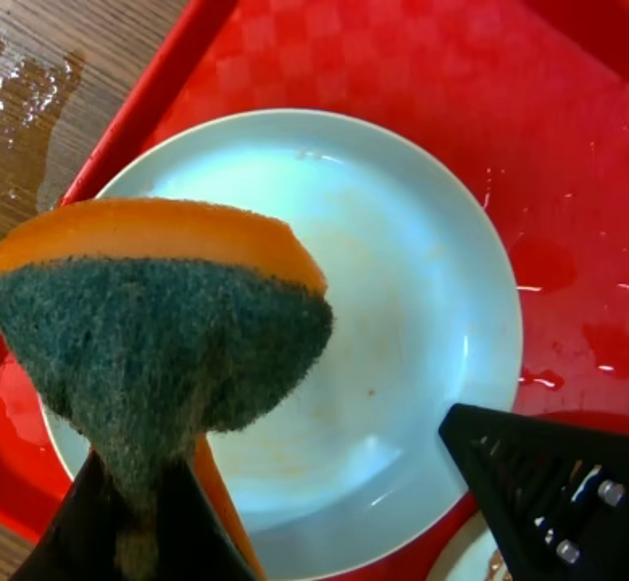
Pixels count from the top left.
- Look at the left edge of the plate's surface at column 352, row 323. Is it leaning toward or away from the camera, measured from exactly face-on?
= Toward
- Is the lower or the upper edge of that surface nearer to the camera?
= Upper
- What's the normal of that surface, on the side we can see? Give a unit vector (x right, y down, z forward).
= (0.28, 0.15, -0.95)
